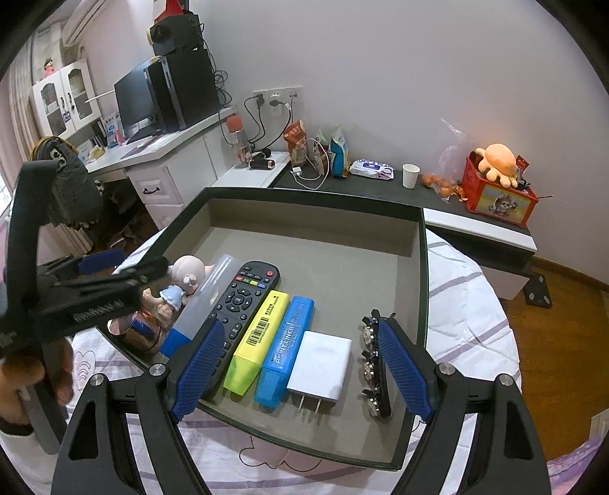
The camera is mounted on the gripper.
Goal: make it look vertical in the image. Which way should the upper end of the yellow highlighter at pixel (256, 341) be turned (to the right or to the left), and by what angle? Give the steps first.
Ends: upper (281, 291); lower (231, 391)
Result: turn it to the left by 27°
